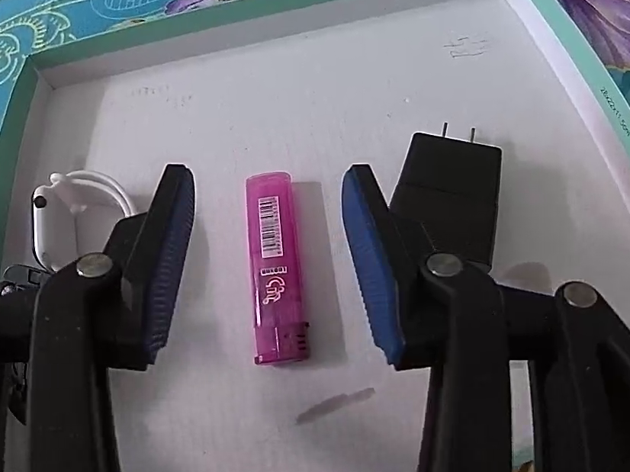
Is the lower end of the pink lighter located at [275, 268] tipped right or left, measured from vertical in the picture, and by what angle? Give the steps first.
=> Ends: lower [285, 362]; upper [265, 173]
Result: 6° right
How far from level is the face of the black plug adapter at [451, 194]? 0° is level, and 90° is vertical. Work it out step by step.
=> Normal (right, down, forward): (-0.07, -0.39, -0.92)
Up: (-0.09, -0.32, -0.94)
Result: 4°
